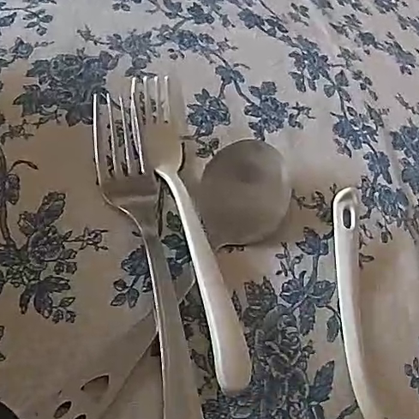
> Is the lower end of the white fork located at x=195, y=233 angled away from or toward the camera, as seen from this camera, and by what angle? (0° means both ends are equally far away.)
42° toward the camera.
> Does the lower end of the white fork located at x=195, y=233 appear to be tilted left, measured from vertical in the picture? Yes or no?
No.
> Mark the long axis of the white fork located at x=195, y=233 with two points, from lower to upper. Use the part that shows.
x=238, y=392 and x=133, y=79
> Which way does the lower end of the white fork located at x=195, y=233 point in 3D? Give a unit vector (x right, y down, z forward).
(0.31, 0.71, -0.64)
